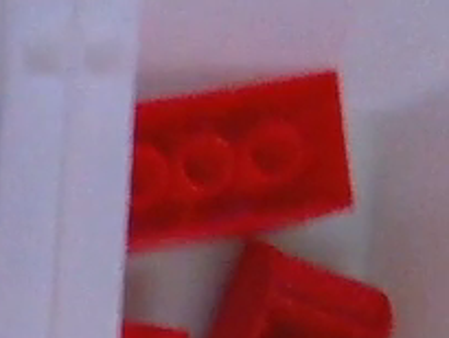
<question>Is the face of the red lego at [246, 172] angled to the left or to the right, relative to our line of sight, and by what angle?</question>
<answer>right by 32°</answer>
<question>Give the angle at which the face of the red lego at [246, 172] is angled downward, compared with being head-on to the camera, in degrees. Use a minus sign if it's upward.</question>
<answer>-11</answer>
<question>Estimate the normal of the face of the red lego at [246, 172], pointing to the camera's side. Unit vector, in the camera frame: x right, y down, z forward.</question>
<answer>[0.50, -0.17, -0.85]</answer>
